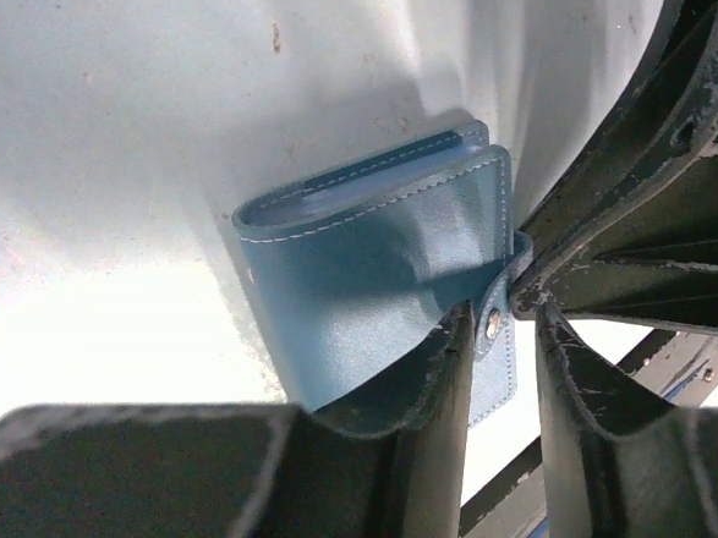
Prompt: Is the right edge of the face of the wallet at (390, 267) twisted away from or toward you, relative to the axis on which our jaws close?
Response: away

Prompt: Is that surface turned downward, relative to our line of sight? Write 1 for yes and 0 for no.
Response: 1

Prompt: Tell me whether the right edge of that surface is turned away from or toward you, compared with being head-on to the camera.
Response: away

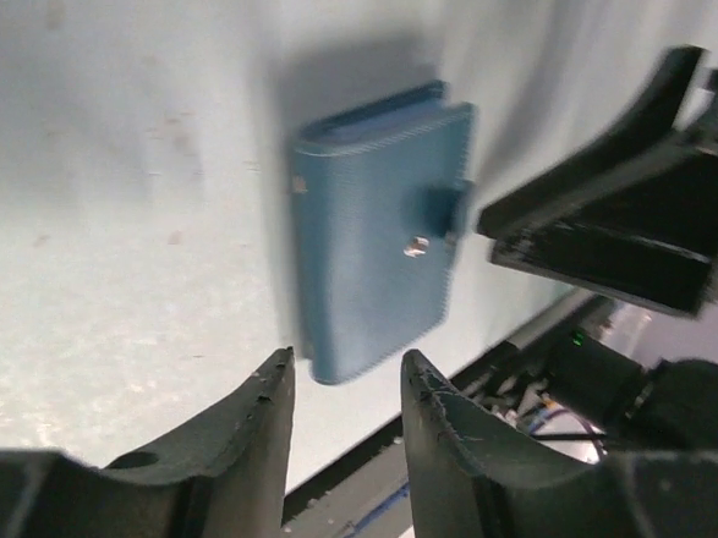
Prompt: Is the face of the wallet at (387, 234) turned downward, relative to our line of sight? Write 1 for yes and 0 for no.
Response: 1

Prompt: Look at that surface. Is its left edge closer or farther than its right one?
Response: closer

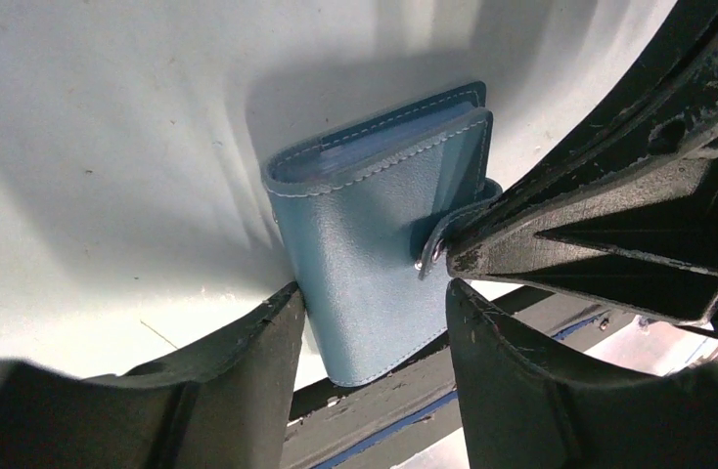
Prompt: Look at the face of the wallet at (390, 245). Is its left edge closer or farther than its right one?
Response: closer

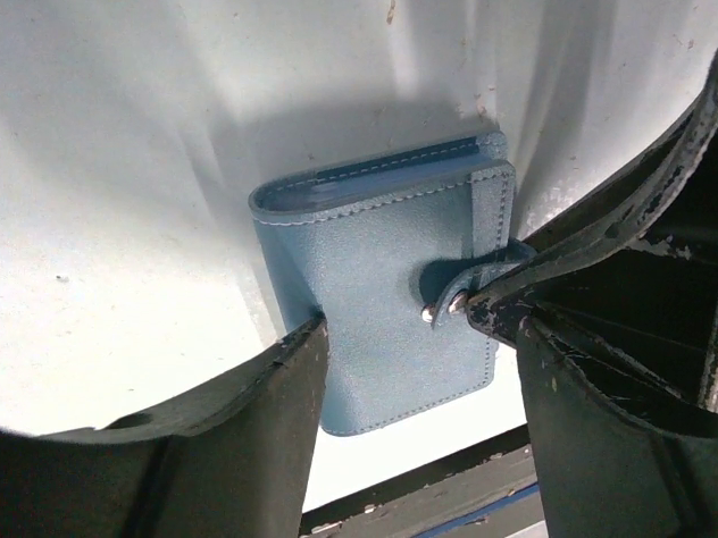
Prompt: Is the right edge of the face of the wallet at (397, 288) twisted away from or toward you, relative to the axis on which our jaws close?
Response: away

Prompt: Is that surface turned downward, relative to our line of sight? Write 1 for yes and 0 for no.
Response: 1

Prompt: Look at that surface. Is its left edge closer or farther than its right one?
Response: closer

